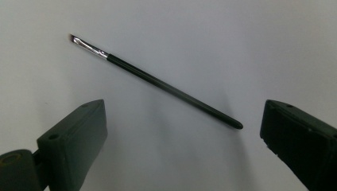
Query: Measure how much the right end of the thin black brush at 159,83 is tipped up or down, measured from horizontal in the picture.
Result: 28 degrees down.
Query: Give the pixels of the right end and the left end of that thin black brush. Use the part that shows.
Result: 242,127 and 69,36
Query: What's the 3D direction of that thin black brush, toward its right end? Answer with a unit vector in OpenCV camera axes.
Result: [0.88, 0.47, -0.04]
